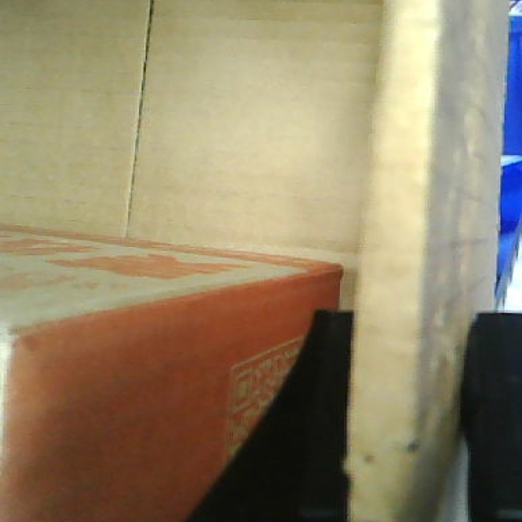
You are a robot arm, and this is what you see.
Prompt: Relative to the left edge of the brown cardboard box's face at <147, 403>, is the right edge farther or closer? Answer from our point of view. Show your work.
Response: Normal (right, down, forward): x=0.91, y=0.09, z=-0.41
Result: farther

